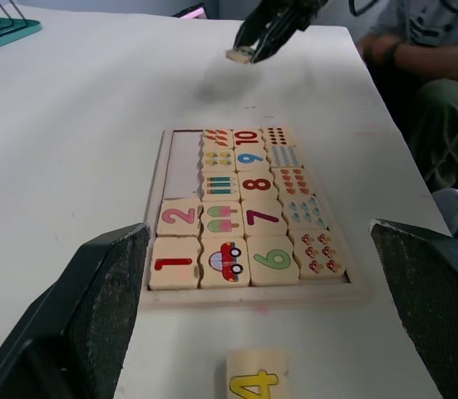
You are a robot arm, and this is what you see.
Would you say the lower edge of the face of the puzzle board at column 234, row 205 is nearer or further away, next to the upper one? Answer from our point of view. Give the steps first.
Normal (right, down, forward): (0.04, -0.77, -0.63)
Result: nearer

